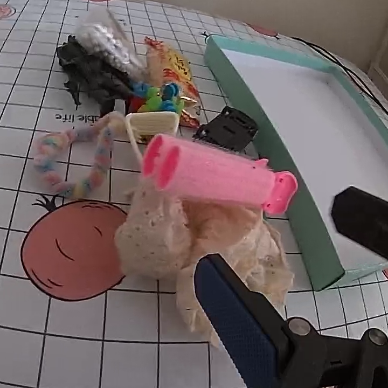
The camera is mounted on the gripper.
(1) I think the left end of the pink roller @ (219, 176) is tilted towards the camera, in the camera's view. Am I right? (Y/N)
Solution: Y
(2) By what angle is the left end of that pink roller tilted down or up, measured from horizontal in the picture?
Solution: Up by 15 degrees
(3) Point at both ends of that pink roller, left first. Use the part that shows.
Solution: (143, 157) and (294, 196)
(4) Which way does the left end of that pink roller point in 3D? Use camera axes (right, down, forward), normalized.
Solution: x=-0.68, y=-0.13, z=-0.72
